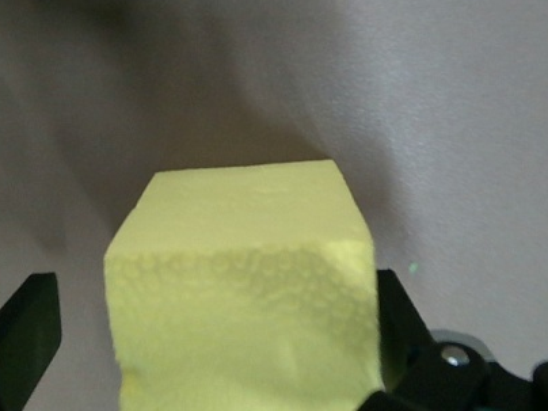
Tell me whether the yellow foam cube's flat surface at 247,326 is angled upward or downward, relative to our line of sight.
Downward.

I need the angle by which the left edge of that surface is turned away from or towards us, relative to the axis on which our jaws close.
2 deg away from us.

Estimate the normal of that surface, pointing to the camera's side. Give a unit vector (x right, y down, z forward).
(0.02, 0.30, -0.95)

